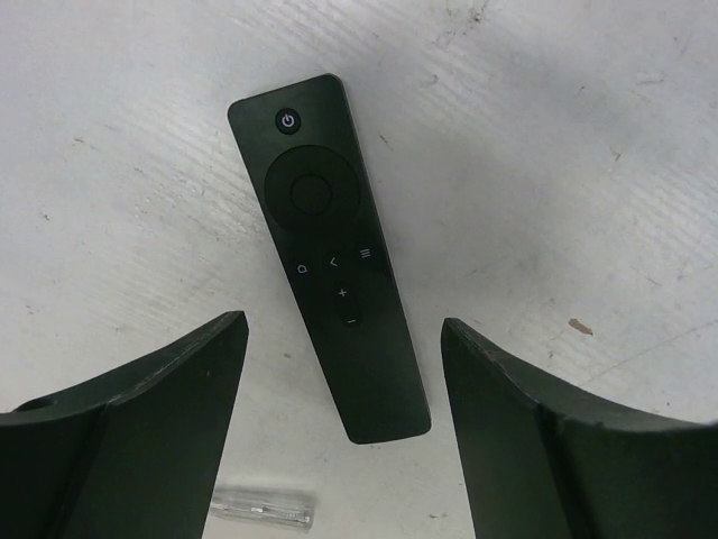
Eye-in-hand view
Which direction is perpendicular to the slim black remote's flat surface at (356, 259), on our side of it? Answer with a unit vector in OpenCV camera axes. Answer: (-0.02, 0.42, -0.91)
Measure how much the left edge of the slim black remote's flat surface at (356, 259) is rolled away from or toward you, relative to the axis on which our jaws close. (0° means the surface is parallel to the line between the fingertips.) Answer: away from me by 1 deg
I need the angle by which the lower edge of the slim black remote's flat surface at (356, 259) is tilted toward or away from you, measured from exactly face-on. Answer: away from me by 23 deg
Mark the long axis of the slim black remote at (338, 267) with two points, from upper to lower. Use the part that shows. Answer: (280, 88) and (395, 442)
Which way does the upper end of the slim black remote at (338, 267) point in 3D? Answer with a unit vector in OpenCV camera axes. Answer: (-0.27, -0.88, -0.39)
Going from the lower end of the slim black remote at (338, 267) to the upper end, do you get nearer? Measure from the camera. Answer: yes
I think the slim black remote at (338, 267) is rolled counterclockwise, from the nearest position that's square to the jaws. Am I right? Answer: yes
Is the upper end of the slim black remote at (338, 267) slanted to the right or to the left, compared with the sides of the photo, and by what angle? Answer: to the left by 18 deg
